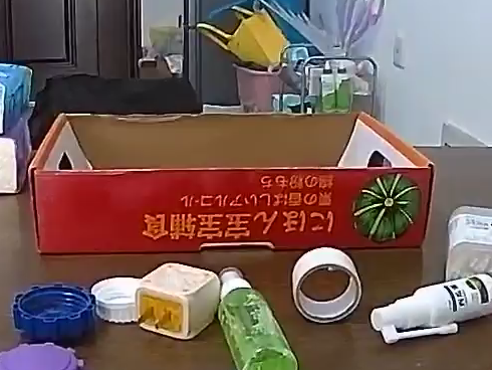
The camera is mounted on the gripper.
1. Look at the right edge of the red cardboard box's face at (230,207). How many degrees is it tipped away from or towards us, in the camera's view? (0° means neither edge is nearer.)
away from us by 7 deg
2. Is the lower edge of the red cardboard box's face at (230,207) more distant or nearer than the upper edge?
more distant
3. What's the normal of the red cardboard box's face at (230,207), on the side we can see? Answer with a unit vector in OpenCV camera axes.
x=0.13, y=0.34, z=-0.93
